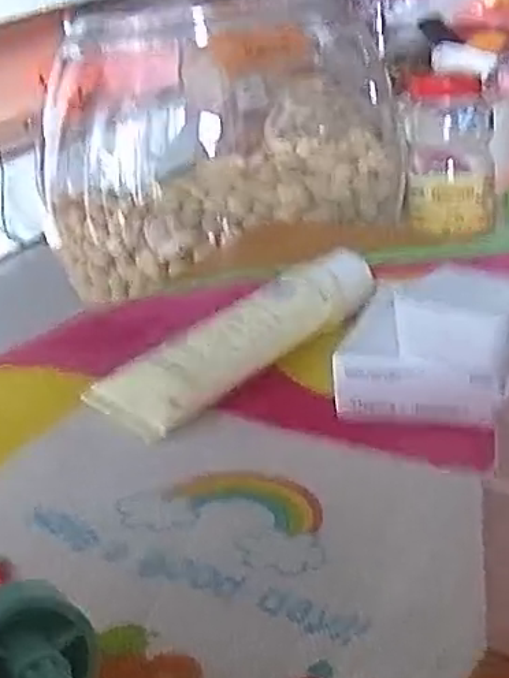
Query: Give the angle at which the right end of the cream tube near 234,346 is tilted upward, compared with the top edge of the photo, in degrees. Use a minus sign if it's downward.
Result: 32
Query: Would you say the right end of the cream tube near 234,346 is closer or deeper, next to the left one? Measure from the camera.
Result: Deeper
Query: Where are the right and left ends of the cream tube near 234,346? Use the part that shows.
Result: 367,265 and 103,432
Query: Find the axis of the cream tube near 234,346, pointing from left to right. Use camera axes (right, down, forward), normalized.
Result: (0.74, -0.46, 0.50)
